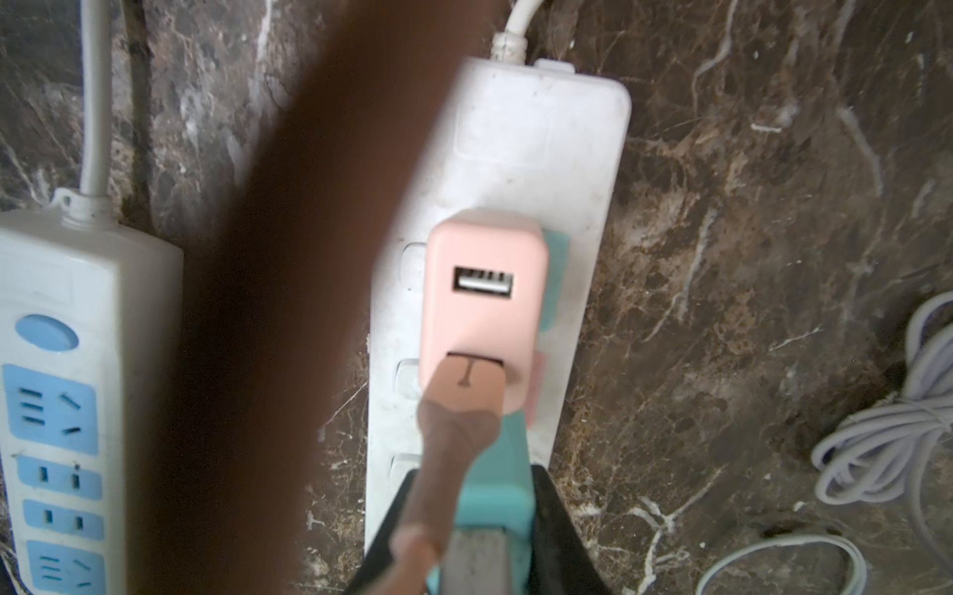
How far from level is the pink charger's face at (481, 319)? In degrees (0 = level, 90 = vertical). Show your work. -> Normal (right, down, forward): [-0.08, 0.26, -0.96]
Up: [0.01, 0.33, -0.94]
Result: 7°.
